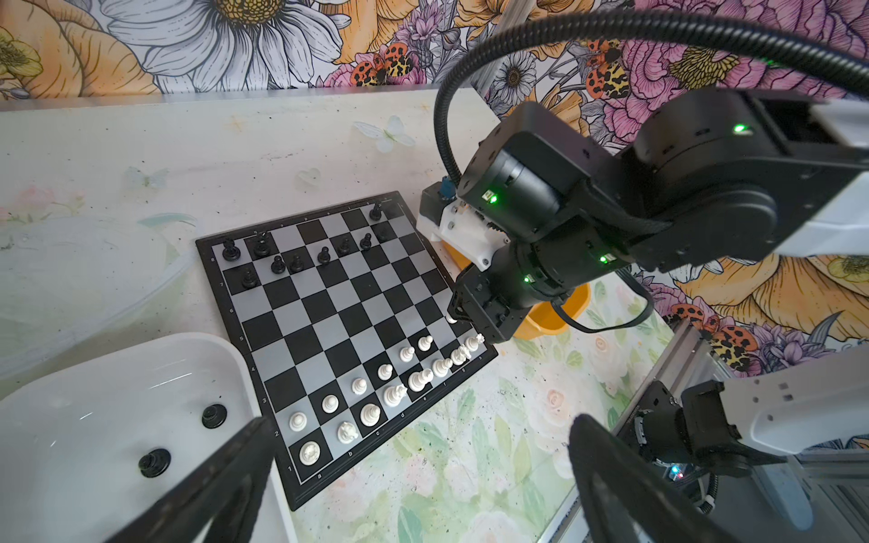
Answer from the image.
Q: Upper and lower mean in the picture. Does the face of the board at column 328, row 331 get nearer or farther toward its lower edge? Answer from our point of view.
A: nearer
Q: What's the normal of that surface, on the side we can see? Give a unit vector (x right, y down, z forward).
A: (0.37, -0.48, -0.79)
